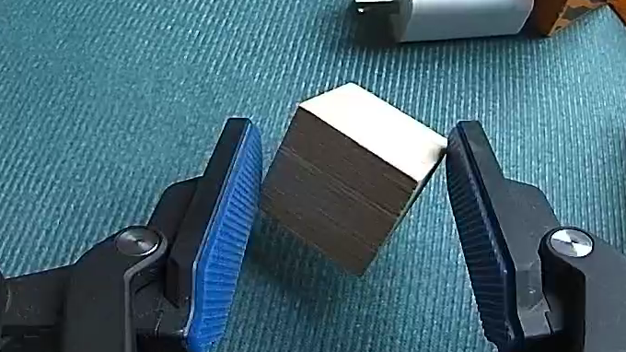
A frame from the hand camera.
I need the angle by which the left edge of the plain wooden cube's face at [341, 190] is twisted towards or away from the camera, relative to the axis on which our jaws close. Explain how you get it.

Normal (right, down, forward): [-0.52, 0.46, -0.72]
Line between the fingertips: [1.00, 0.01, -0.05]
Result: 29° away from the camera

